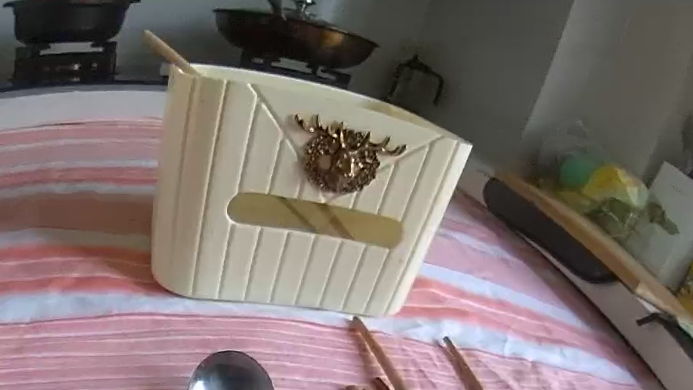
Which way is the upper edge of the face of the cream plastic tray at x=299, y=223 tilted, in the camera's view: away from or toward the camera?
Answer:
Toward.
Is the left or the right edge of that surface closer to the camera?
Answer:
Left.
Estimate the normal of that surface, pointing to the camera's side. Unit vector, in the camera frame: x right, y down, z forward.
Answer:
x=0.30, y=0.35, z=-0.89
